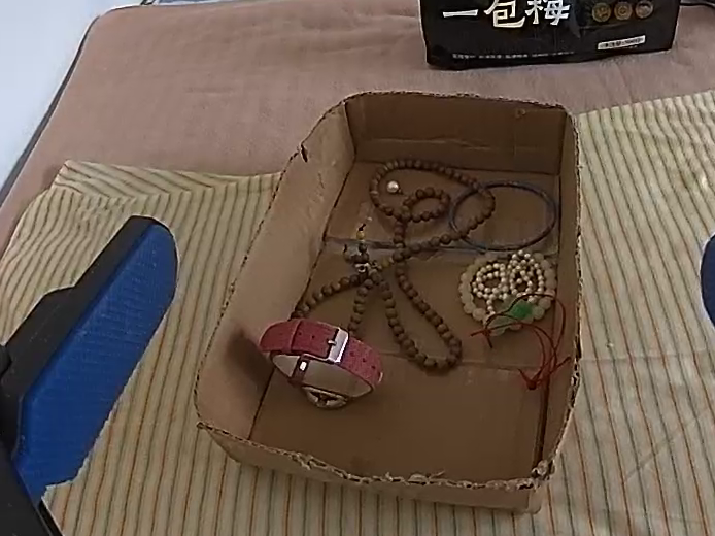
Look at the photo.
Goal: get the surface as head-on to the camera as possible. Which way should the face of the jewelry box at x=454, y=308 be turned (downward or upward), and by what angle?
turn it 33° downward
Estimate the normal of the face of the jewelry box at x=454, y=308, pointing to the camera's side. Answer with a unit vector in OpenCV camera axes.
x=-0.16, y=-0.59, z=-0.79
